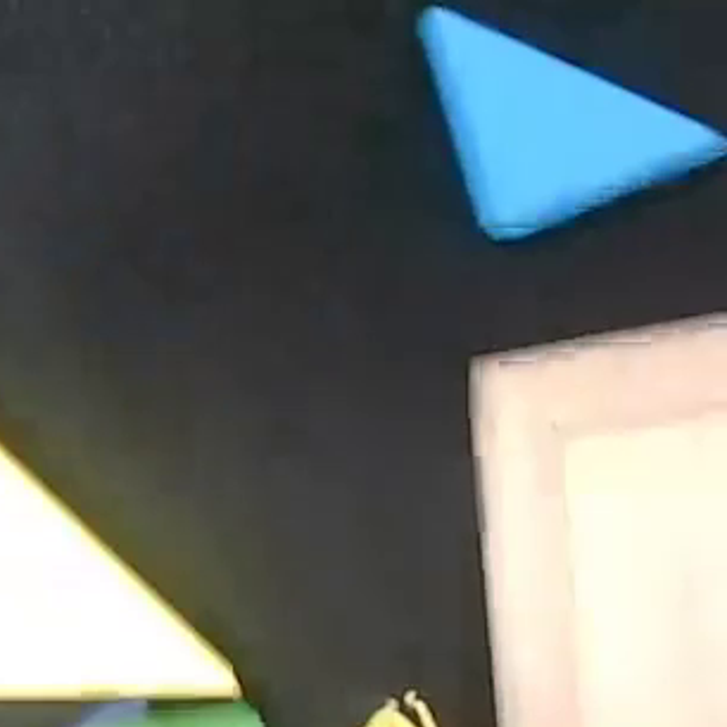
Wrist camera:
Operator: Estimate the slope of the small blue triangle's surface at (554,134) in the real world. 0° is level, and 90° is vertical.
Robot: 1 degree
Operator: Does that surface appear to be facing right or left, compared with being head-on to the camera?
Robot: right
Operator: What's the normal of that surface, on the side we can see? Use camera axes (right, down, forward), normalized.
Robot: x=0.29, y=0.12, z=-0.95
